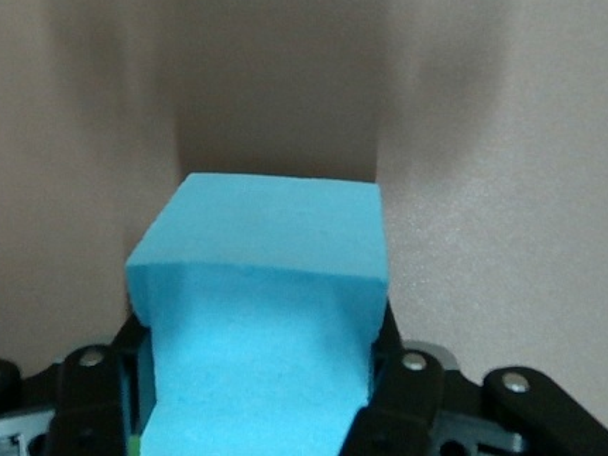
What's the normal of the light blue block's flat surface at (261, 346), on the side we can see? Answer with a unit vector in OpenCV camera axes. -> [-0.05, 0.41, -0.91]
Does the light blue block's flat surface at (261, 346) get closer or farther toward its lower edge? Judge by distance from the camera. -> Farther
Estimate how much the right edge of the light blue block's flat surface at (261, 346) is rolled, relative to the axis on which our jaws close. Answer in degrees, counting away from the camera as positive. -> -3
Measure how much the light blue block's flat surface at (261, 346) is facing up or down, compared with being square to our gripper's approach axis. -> Down by 9°
